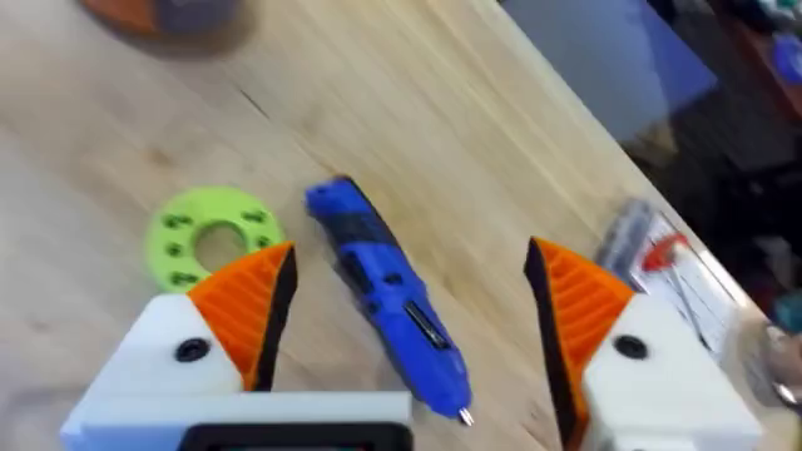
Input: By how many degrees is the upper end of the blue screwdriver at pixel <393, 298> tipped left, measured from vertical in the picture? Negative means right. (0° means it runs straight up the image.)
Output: 29
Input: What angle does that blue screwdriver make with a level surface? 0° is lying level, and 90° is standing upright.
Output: 8°
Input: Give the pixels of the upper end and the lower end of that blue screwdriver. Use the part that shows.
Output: <328, 178> and <465, 428>
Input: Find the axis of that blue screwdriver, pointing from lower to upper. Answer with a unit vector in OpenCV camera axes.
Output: x=-0.49, y=-0.86, z=0.14
